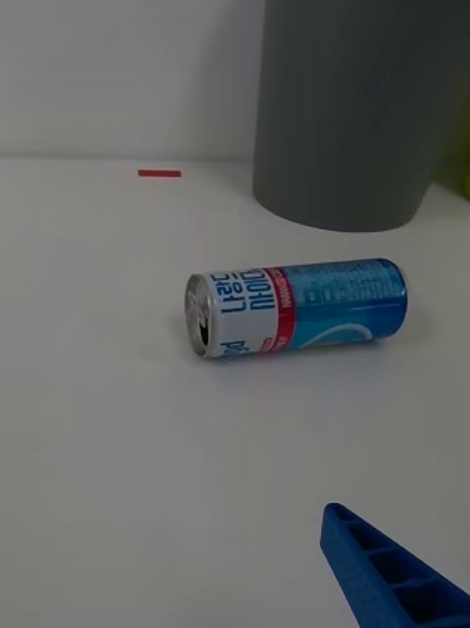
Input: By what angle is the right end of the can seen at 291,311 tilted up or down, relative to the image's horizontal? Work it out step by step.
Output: Ends: right 408,297; left 185,323
Result: 7 degrees up
